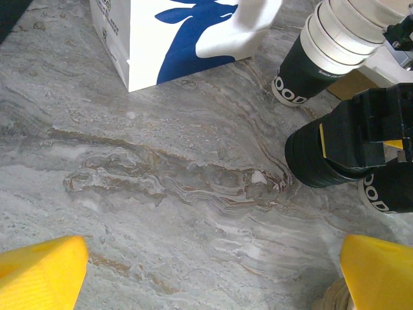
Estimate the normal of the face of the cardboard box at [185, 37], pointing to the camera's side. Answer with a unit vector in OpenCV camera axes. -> [0.51, 0.83, -0.21]
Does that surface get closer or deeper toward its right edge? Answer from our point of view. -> deeper
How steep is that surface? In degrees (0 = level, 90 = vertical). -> 89°
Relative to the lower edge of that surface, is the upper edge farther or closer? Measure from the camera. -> closer
